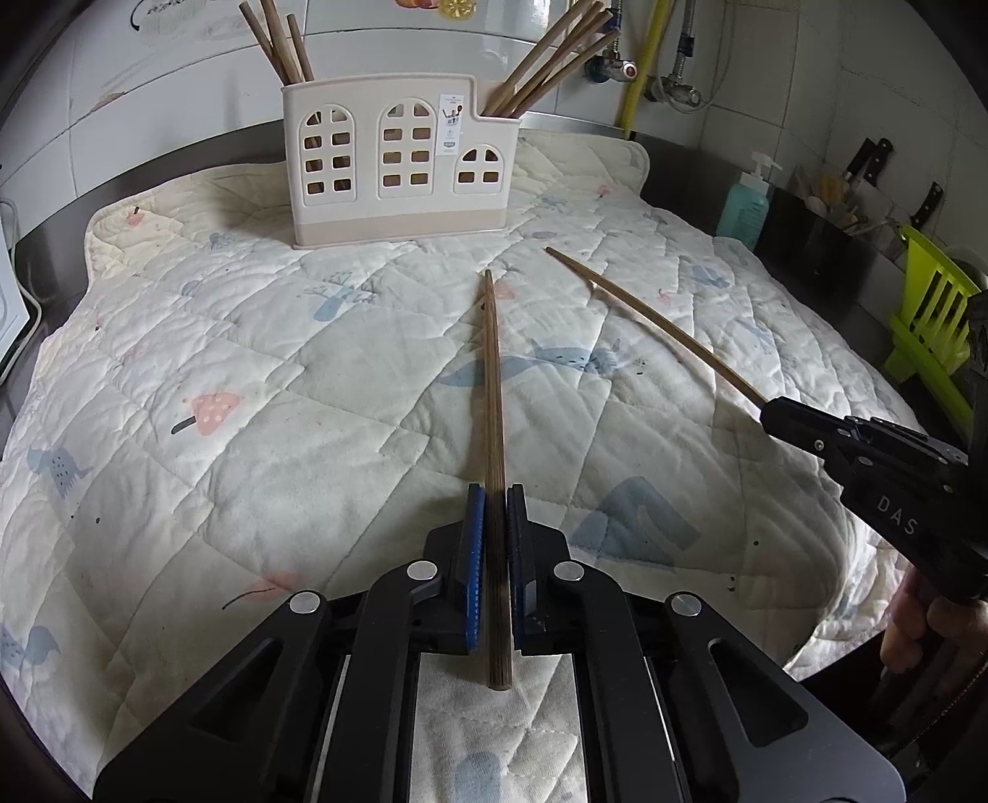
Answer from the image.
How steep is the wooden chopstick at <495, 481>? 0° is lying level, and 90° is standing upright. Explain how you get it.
Ends: upper <490, 270>; lower <500, 690>
Axis, lower to upper (right, down, forward): (-0.02, -0.71, 0.71)
Up: (0.09, -0.70, -0.71)
Result: 1 degree
